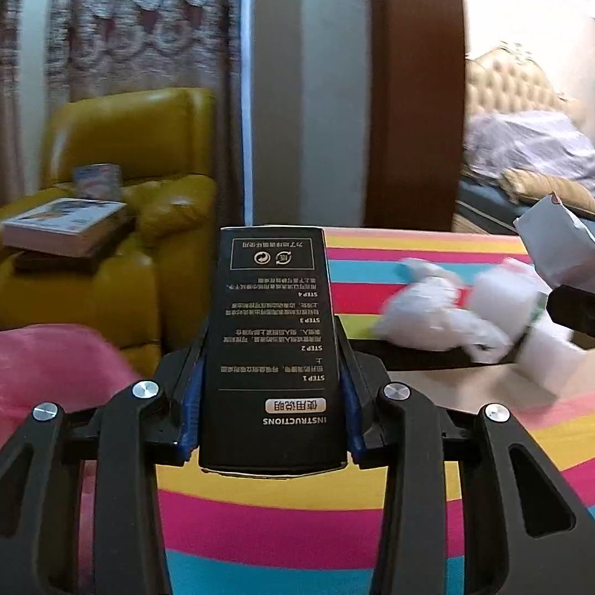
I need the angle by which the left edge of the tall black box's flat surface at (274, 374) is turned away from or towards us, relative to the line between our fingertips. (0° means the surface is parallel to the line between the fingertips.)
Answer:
away by 2°
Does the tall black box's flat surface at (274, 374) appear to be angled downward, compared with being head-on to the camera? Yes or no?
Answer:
no
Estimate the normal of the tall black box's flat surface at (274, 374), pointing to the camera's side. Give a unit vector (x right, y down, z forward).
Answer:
(0.05, -0.47, -0.88)
